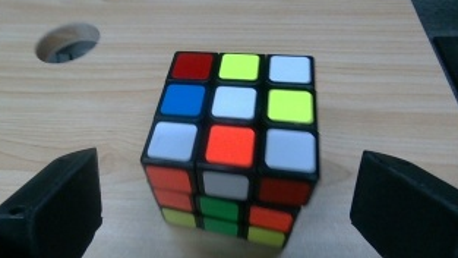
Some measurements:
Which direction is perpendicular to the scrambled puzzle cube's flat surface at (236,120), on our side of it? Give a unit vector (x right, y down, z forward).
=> x=-0.01, y=-0.62, z=-0.79
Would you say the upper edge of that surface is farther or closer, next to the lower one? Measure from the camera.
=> farther
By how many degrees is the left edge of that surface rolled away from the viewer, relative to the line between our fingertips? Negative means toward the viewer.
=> 6
